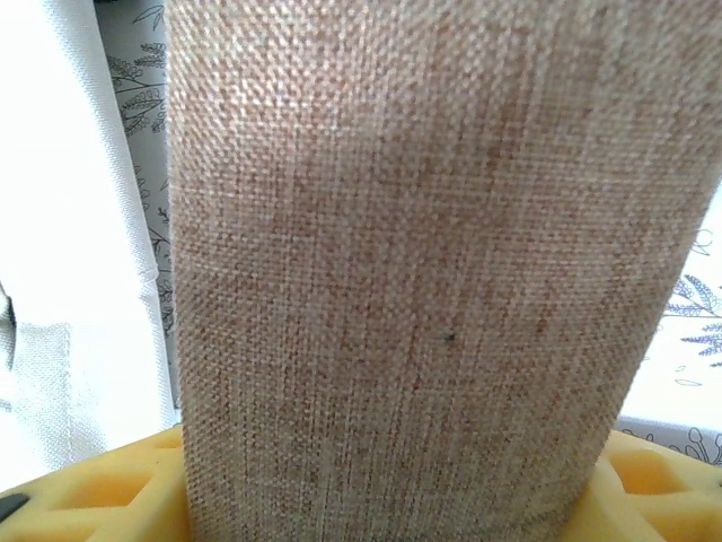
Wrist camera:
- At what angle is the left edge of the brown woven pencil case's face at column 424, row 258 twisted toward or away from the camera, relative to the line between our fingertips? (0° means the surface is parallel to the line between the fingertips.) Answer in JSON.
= {"direction": "away", "degrees": 2}
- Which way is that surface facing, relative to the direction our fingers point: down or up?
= up
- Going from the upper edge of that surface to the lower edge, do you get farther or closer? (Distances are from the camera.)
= farther
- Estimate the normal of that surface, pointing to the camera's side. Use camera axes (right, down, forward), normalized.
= x=-0.04, y=0.28, z=-0.96
